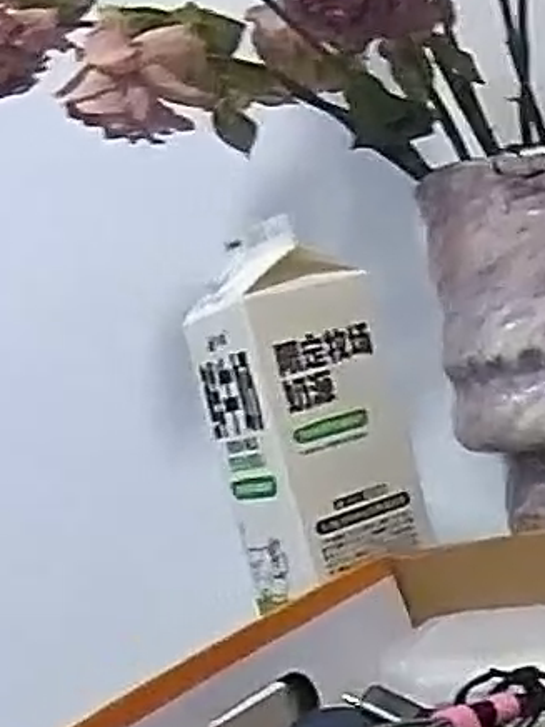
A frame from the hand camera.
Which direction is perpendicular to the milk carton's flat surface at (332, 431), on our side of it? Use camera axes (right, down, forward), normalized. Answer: [0.43, -0.13, -0.89]
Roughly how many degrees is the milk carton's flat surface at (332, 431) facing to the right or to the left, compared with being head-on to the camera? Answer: 28° to the right
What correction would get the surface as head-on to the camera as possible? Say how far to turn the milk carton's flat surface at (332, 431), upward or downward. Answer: turn it 5° downward
